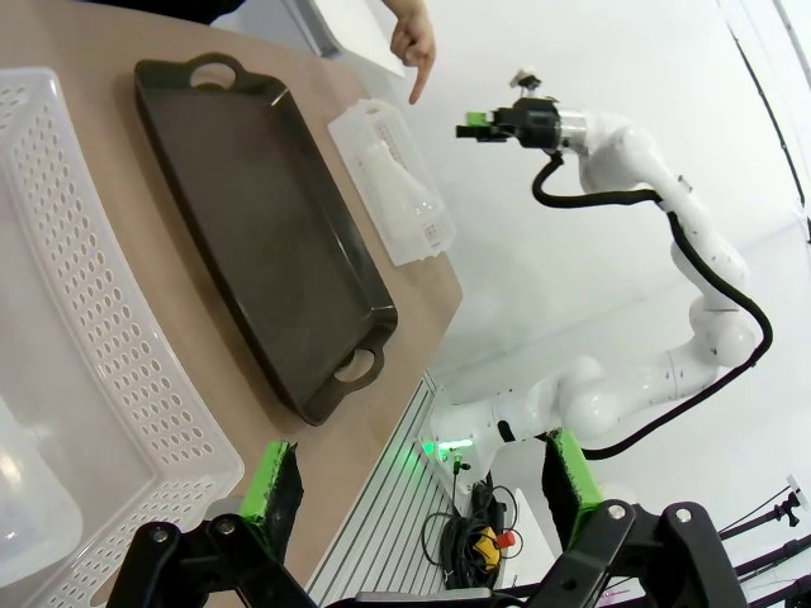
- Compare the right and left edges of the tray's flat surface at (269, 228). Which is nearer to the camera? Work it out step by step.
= Normal (right, down, forward): (0.87, -0.31, -0.39)
Result: Left
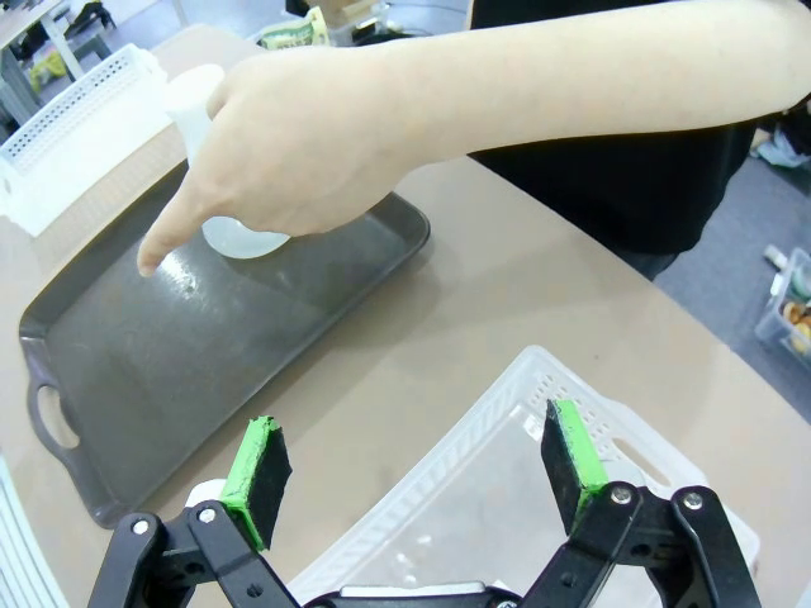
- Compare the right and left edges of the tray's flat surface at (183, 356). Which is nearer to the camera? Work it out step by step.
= Normal (right, down, forward): (-0.08, -0.46, -0.89)
Result: Right
